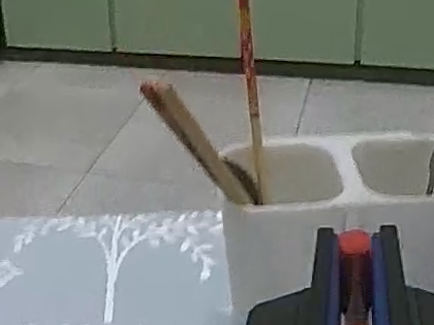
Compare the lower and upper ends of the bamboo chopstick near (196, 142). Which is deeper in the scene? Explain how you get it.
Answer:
Ends: upper (148, 77); lower (246, 205)
Axis, lower to upper (right, down, forward): x=-0.43, y=-0.56, z=-0.71
Result: Lower
